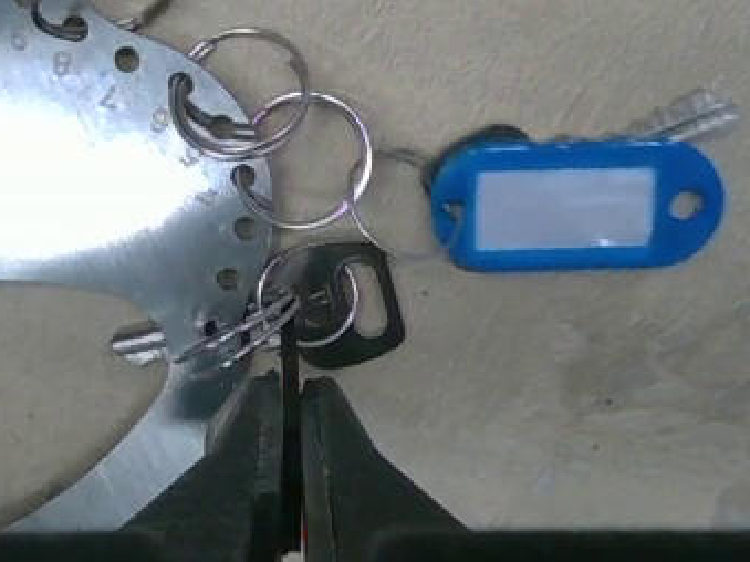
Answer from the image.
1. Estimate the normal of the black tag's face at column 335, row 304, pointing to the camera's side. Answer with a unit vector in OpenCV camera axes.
x=0.06, y=0.33, z=-0.94
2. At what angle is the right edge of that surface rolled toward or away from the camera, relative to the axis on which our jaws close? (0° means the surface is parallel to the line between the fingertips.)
Toward by 1 deg
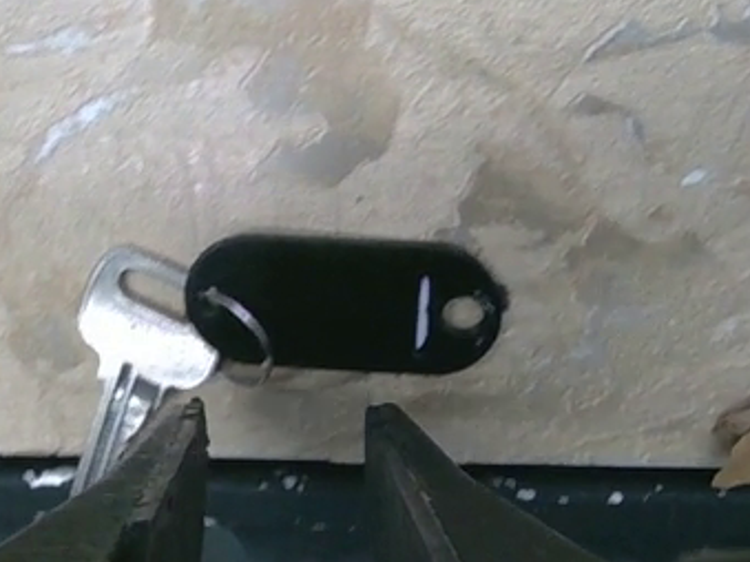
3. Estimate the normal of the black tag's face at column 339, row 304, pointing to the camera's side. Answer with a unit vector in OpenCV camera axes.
x=-0.09, y=0.36, z=-0.93
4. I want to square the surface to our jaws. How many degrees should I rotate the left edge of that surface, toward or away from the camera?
Turn it toward the camera by 9 deg
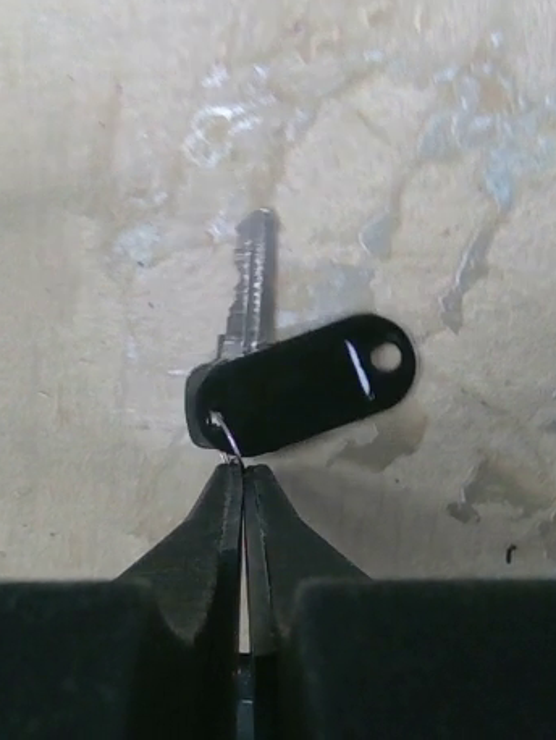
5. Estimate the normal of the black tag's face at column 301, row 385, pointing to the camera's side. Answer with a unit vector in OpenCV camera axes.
x=-0.15, y=0.20, z=-0.97
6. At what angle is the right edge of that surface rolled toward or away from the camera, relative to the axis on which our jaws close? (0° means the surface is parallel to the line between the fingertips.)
Toward by 11 deg
